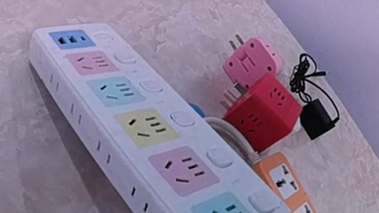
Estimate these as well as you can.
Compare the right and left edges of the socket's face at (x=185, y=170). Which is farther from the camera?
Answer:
Right
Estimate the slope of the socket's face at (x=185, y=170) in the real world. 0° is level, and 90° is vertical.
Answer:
23°
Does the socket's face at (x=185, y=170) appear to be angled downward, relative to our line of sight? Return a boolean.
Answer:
False
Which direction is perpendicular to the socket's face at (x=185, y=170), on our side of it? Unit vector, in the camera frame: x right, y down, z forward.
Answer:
[0.24, -0.80, -0.55]
